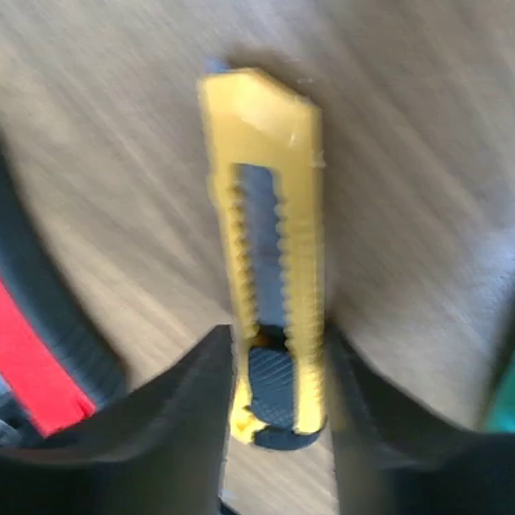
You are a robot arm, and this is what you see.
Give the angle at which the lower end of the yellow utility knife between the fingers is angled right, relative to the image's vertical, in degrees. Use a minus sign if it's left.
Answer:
2
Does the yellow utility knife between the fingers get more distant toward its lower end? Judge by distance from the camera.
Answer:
Yep.
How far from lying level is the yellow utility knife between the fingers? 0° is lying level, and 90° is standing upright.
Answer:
6°.
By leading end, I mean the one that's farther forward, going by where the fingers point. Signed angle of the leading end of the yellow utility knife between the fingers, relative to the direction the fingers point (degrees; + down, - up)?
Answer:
-75
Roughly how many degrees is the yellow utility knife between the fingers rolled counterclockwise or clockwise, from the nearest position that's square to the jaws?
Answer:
0°.
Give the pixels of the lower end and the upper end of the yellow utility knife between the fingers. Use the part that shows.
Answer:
(283,449) and (267,64)
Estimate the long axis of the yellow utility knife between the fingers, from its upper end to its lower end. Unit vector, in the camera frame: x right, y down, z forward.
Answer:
x=0.05, y=0.83, z=0.56
